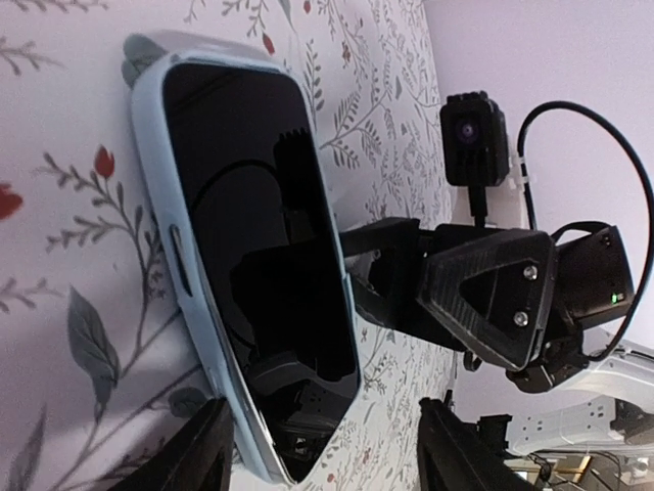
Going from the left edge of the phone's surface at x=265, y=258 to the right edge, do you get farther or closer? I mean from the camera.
farther
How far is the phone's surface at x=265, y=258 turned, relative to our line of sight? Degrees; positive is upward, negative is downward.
2
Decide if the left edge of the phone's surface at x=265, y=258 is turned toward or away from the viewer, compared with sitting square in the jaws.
toward
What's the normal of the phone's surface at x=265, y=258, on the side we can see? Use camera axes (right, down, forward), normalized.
x=0.87, y=-0.04, z=-0.49
